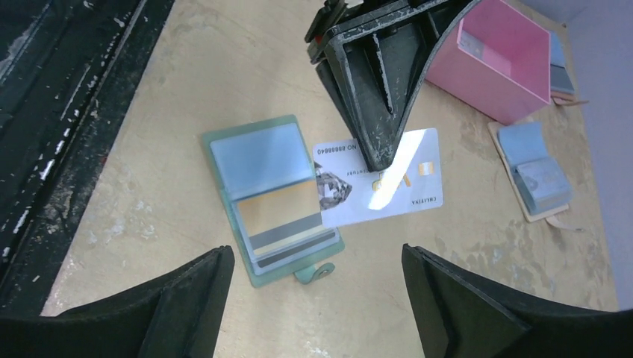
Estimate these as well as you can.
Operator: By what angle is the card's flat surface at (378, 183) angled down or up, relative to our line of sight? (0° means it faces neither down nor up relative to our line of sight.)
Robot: down by 5 degrees
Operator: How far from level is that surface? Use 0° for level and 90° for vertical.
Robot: 24 degrees
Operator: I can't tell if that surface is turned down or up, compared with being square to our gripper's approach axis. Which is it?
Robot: up
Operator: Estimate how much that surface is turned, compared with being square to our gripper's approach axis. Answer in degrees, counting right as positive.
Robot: 13
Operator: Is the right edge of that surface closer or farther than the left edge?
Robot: farther
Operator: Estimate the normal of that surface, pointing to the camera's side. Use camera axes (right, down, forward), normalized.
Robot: [0.18, 0.06, -0.98]
